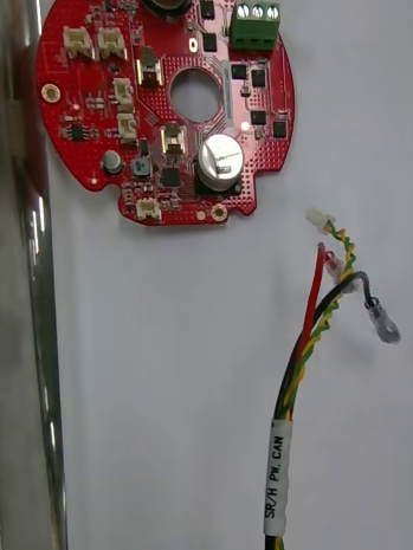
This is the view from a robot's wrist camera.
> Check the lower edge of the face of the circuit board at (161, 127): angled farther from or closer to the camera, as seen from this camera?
Closer to the camera
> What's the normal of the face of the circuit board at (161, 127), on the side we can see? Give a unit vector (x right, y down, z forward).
x=0.04, y=-0.08, z=-1.00
